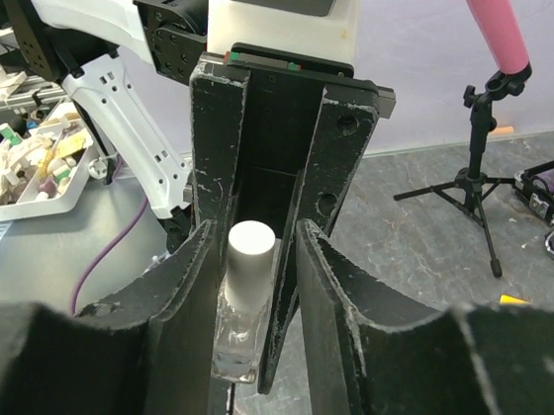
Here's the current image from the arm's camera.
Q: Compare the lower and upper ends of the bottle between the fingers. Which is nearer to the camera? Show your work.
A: Ends: upper (254,221); lower (235,383)
Axis, lower to upper (right, down, forward): (0.12, -0.83, -0.54)
Result: upper
